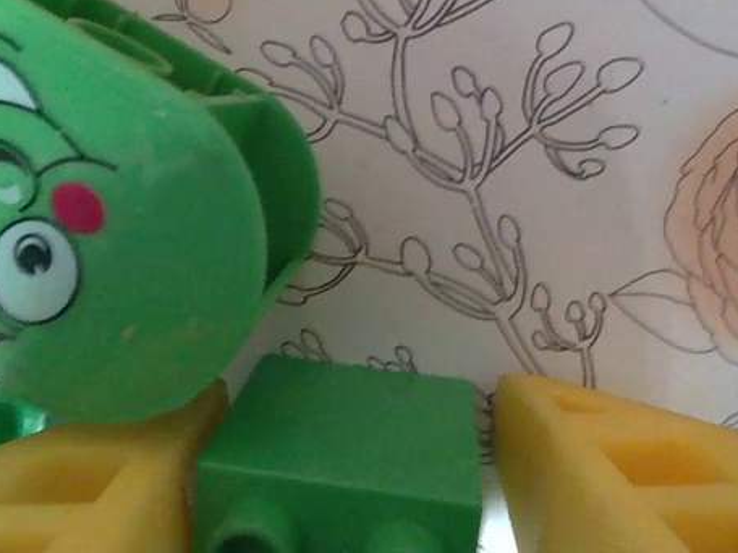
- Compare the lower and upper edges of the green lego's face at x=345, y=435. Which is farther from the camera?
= Upper
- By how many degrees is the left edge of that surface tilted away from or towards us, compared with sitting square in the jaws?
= Towards by 6 degrees
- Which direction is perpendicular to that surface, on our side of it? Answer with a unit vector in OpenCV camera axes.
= x=0.09, y=-0.92, z=-0.37
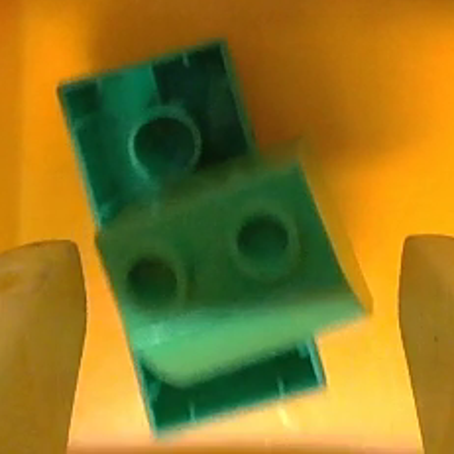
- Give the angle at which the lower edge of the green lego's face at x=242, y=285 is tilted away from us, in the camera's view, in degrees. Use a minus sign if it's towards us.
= 20
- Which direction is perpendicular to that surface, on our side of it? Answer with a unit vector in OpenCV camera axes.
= x=0.04, y=0.27, z=-0.96
